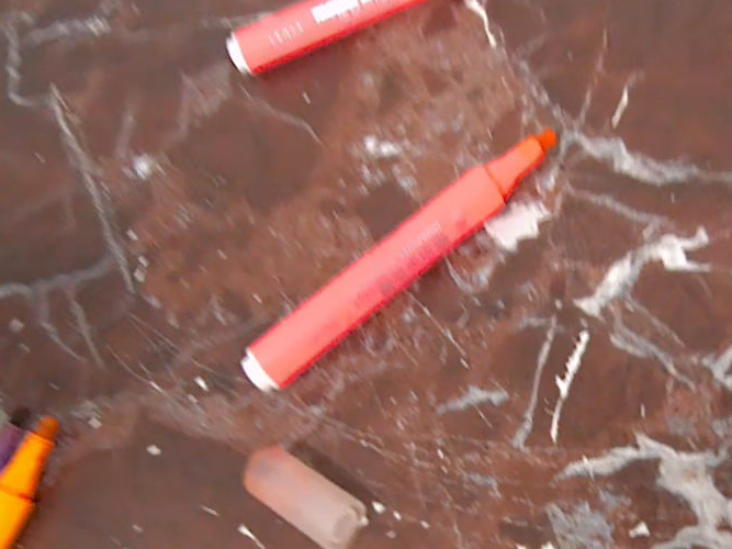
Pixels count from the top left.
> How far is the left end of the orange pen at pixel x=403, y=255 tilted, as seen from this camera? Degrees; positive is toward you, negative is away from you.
0
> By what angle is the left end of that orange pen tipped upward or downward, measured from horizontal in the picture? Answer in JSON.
{"direction": "down", "degrees": 39}
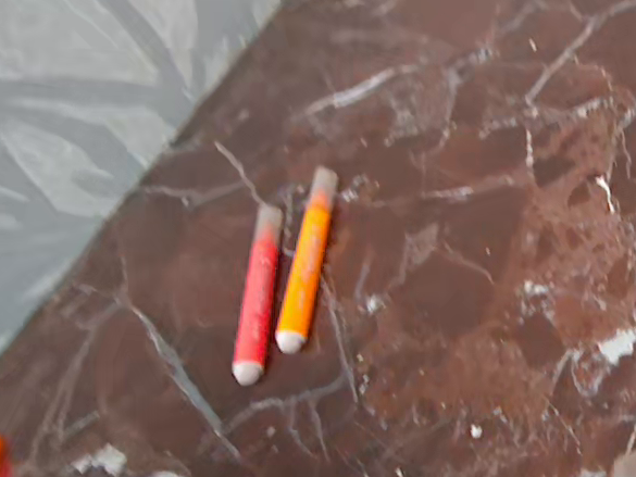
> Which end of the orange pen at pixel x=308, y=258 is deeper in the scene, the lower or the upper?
the upper end
